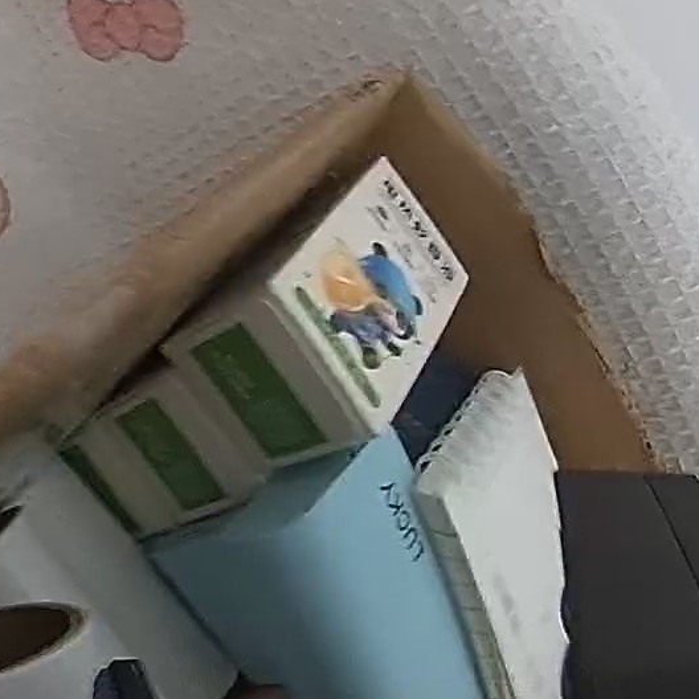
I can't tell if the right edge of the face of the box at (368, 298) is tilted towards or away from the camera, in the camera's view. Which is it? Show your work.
Normal (right, down, forward): (0.71, -0.32, -0.63)
Result: Away.
